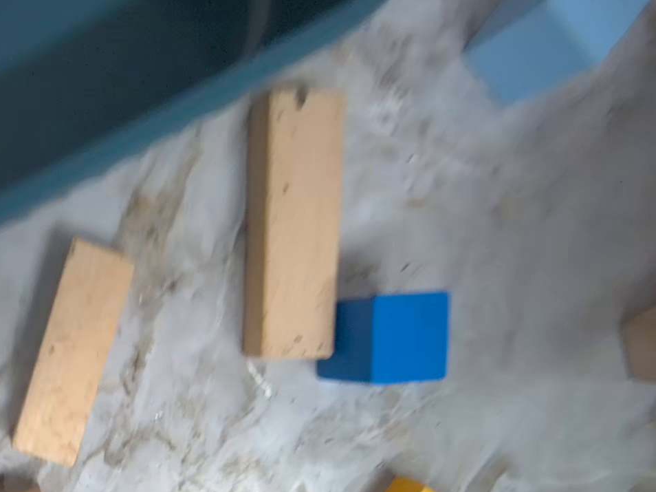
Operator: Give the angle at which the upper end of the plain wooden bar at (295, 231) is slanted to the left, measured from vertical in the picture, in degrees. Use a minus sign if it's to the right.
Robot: -2
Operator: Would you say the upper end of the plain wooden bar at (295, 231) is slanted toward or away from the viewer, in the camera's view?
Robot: Away
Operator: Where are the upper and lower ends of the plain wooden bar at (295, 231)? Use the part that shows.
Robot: (301, 84) and (290, 358)
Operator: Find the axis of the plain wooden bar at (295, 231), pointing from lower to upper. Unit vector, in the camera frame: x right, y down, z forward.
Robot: x=-0.02, y=-0.99, z=0.14
